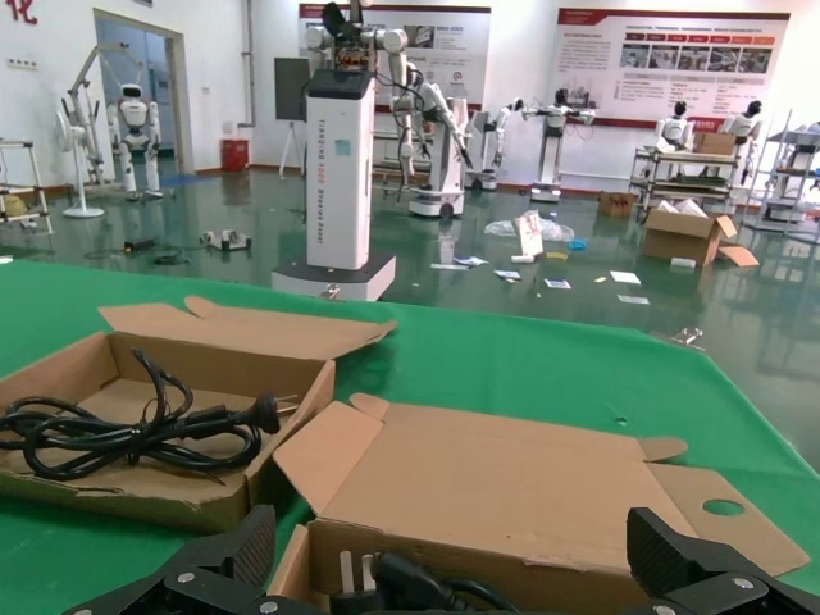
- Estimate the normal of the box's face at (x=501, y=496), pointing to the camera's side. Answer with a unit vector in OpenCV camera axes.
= (0.08, -0.99, -0.15)
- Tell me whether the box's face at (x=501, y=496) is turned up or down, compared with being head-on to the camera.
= up
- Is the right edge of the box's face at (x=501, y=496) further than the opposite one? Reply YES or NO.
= YES
